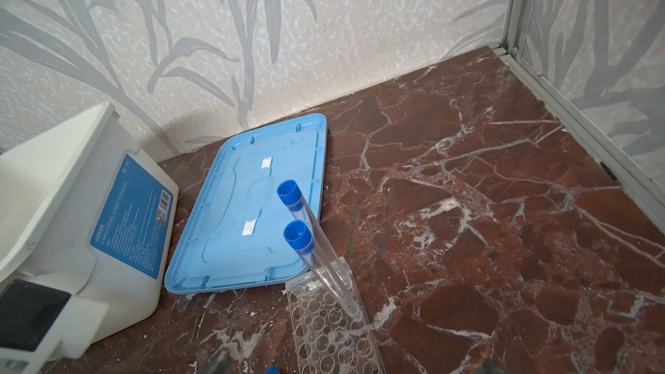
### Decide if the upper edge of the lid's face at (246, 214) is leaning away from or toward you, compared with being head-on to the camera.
away from me

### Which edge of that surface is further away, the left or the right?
the left edge

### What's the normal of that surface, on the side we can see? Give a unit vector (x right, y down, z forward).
[-0.32, -0.65, -0.69]

